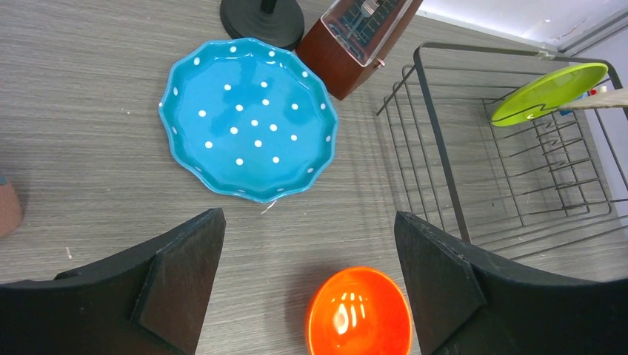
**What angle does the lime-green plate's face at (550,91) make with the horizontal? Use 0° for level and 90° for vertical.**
75°

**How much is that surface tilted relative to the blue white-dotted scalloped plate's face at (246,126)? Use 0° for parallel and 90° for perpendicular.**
75°

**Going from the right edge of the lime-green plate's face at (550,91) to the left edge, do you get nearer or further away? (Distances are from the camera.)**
Nearer

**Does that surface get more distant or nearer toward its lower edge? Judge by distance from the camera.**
More distant

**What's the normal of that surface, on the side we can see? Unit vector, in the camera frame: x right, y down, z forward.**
x=0.20, y=0.86, z=-0.47

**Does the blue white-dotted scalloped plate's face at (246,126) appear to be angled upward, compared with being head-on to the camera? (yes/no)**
Yes

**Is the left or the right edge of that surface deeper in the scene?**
The right edge

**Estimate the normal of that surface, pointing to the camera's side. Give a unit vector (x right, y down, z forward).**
x=0.35, y=-0.26, z=-0.90

